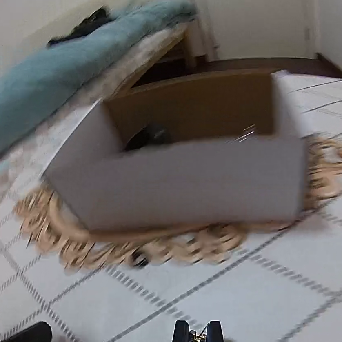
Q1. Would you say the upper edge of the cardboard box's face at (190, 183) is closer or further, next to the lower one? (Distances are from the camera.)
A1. closer

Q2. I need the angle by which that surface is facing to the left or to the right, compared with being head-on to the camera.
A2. 8 degrees to the left

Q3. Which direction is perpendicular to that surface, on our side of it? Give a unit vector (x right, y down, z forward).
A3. [-0.15, 0.65, -0.75]

